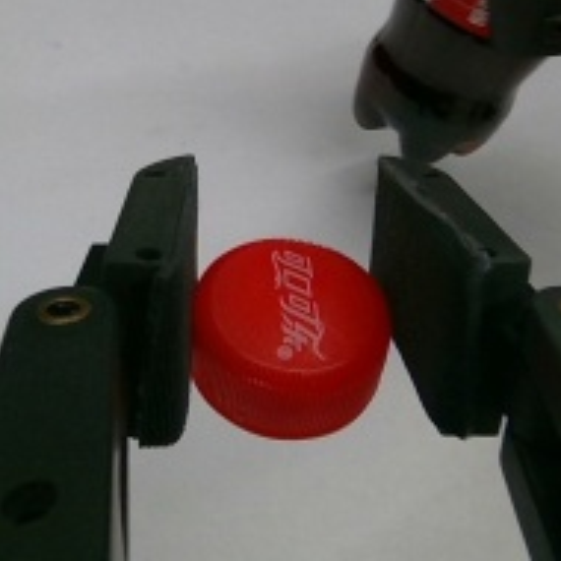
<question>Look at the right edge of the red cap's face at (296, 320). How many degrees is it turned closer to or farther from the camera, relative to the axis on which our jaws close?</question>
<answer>farther by 7°</answer>
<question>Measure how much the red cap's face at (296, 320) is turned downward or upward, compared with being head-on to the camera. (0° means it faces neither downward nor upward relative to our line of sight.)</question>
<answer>up by 35°</answer>
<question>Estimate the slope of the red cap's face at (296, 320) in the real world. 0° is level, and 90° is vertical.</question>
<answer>8°</answer>
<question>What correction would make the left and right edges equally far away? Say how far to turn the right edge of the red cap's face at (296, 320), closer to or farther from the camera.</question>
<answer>turn it closer to the camera by 12°</answer>
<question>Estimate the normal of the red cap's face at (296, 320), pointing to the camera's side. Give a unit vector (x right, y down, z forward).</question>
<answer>[0.16, -0.61, -0.77]</answer>
